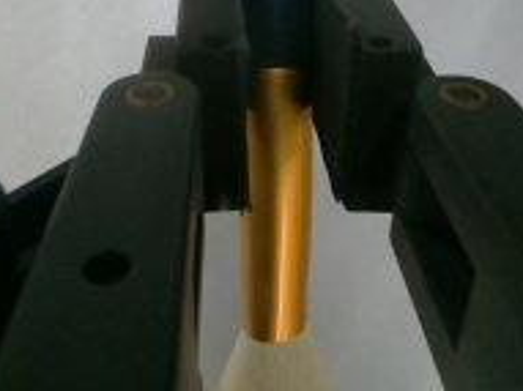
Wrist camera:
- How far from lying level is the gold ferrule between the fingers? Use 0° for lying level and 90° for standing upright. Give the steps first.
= Ends: upper [278, 69]; lower [277, 340]
Axis, lower to upper (right, down, forward): x=0.00, y=-0.93, z=-0.36
Up: x=0.18, y=0.31, z=-0.93
Result: 3 deg
